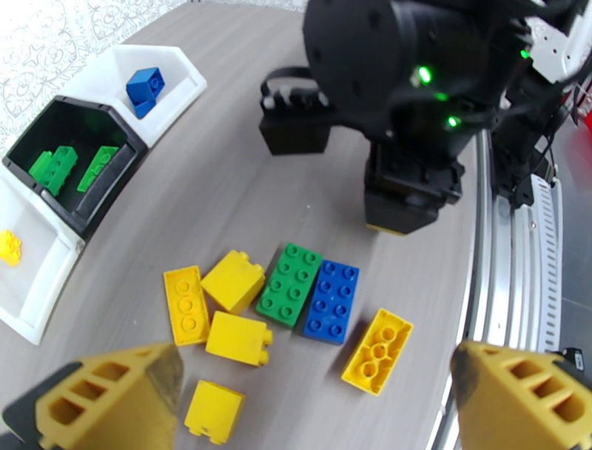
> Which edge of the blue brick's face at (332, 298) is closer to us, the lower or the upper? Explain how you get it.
Normal (right, down, forward): (0.02, -0.49, -0.87)
Result: lower
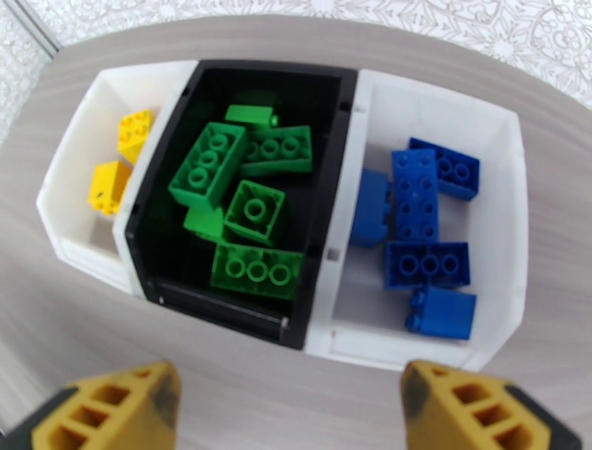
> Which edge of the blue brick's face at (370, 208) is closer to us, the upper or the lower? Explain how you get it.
Normal (right, down, forward): (-0.09, -0.23, -0.97)
Result: lower
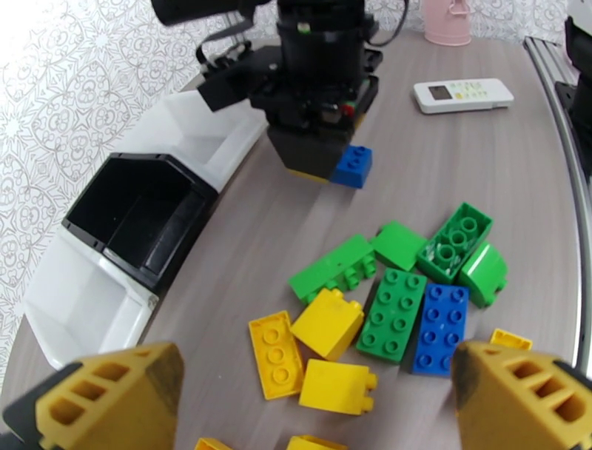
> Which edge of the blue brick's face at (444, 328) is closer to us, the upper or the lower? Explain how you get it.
Normal (right, down, forward): (-0.29, -0.56, -0.78)
Result: lower
